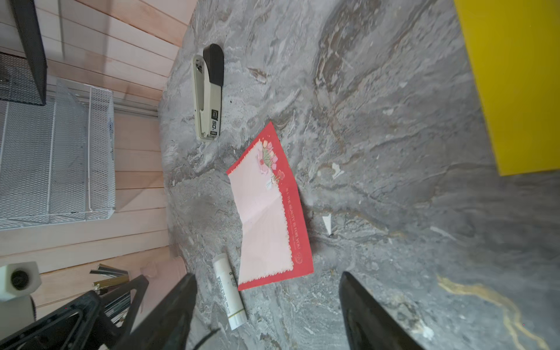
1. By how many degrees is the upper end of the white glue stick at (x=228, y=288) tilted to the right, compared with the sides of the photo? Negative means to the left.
-17
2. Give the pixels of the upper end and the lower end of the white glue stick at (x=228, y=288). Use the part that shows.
(x=218, y=254) and (x=240, y=326)
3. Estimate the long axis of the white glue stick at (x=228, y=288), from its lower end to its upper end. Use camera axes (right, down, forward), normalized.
(-0.46, -0.77, 0.44)
